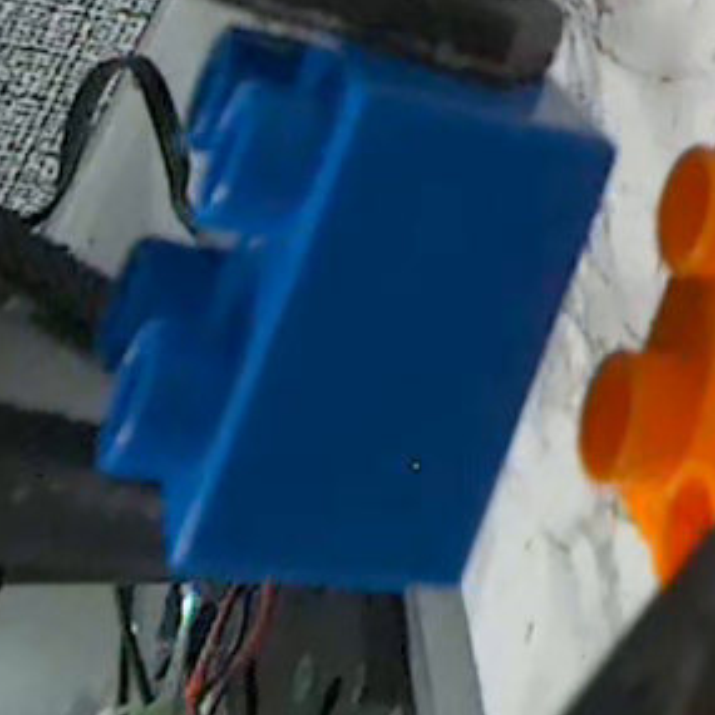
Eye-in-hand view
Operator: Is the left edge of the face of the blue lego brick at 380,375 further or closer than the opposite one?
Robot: Closer
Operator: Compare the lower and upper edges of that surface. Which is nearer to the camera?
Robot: Upper
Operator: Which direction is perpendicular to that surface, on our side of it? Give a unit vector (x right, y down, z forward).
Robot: (0.19, 0.36, -0.91)
